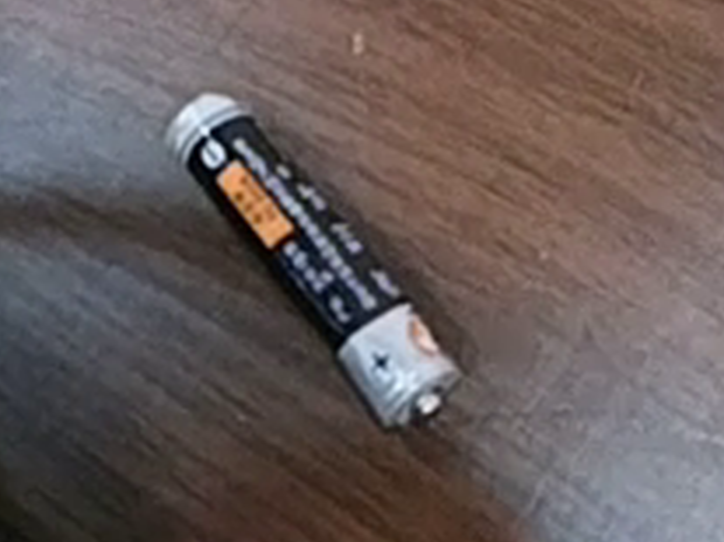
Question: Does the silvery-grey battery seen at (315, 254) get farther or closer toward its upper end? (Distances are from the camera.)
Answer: farther

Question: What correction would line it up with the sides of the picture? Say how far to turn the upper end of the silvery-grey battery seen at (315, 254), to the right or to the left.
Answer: turn it right by 39°

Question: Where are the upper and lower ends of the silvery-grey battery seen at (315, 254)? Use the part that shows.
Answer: (189, 104) and (433, 410)

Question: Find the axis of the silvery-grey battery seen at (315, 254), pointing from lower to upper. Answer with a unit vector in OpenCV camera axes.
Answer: (-0.58, -0.76, 0.30)

